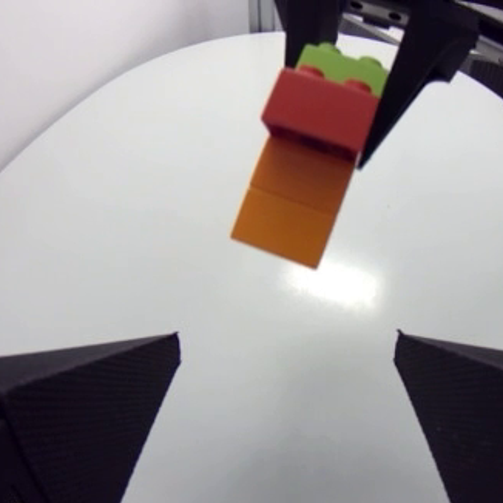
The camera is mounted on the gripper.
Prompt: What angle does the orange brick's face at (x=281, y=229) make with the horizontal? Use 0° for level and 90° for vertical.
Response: 44 deg

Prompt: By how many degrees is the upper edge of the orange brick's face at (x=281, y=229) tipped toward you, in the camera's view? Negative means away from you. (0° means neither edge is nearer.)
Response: 2

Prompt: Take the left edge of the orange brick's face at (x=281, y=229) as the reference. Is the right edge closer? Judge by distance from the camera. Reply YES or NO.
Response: YES

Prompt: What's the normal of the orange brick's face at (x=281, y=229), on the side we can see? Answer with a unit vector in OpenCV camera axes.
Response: (-0.25, 0.10, -0.96)

